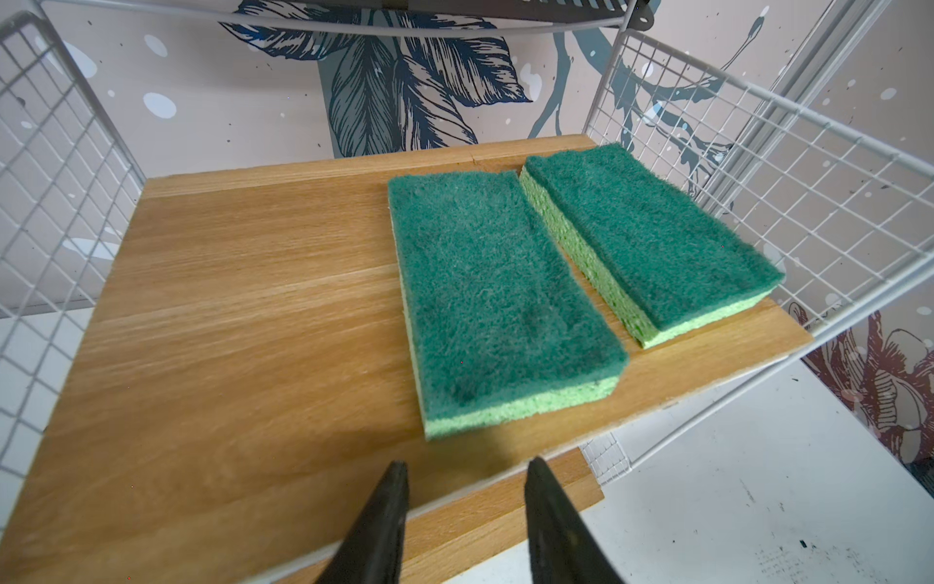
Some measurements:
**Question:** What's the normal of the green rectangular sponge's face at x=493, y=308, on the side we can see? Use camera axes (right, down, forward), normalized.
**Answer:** x=0.06, y=-0.64, z=-0.76

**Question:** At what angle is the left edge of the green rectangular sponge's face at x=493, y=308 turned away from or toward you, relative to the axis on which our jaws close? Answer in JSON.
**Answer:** {"direction": "toward", "degrees": 3}

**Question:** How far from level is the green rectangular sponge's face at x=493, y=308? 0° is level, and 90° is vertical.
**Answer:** 2°

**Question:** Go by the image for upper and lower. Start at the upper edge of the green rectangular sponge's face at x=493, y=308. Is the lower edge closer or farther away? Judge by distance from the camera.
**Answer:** Closer

